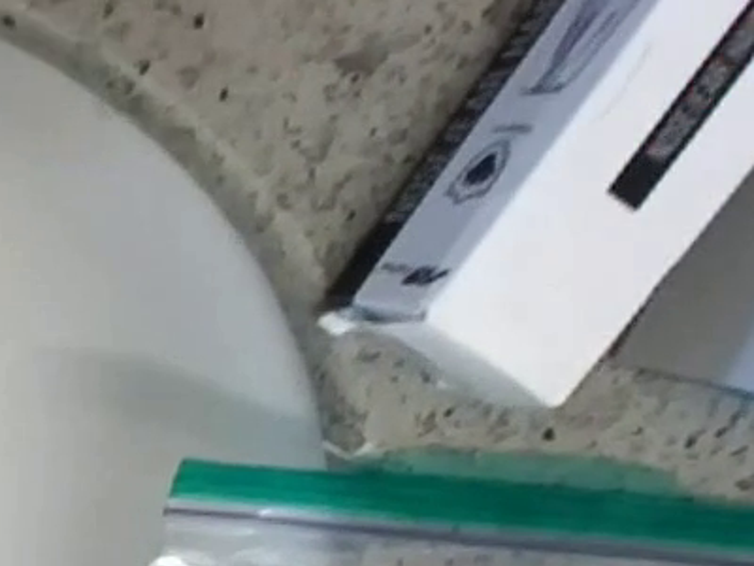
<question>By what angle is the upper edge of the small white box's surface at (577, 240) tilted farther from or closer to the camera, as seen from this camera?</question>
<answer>2° closer to the camera</answer>
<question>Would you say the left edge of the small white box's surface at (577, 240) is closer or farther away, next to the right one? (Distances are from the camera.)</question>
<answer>Closer</answer>
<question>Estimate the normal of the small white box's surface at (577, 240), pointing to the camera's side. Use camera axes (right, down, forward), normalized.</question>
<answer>x=0.56, y=0.03, z=-0.83</answer>
